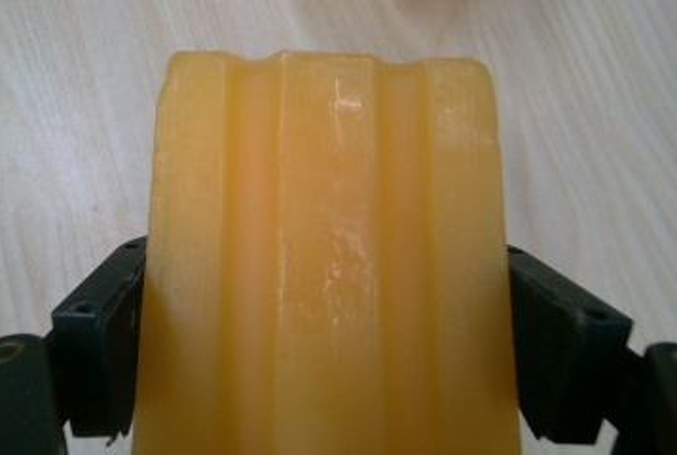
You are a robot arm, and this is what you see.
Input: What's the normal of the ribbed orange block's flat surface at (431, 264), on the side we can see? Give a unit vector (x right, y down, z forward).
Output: (0.15, -0.15, -0.98)
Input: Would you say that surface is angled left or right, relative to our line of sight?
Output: Right
